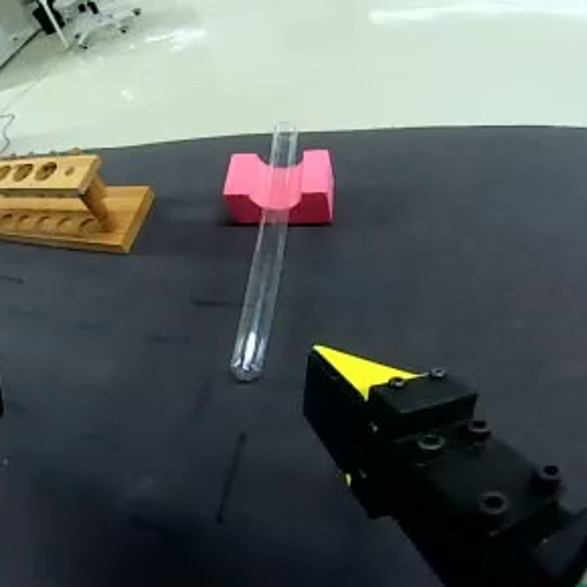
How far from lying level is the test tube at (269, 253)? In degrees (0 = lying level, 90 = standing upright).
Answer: 11 deg
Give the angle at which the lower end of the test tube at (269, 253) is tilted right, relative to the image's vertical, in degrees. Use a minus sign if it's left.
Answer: -10
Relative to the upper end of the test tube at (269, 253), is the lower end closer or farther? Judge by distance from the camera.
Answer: closer
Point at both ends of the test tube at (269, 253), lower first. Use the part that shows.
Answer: (242, 382) and (289, 123)
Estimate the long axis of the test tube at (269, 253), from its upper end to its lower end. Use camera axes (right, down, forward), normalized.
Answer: x=-0.15, y=0.94, z=-0.30
